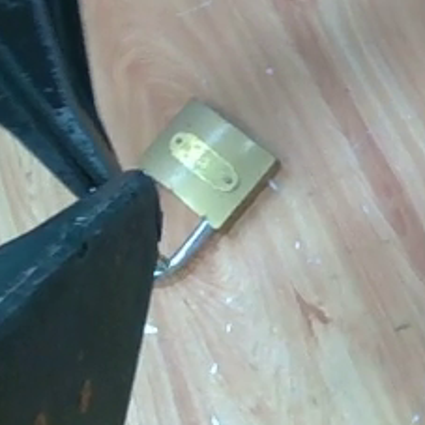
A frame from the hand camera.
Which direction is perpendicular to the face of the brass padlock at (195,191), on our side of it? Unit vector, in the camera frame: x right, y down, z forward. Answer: x=-0.30, y=-0.16, z=-0.94
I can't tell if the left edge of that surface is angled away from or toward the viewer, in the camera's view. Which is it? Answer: away
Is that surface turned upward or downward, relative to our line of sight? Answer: up
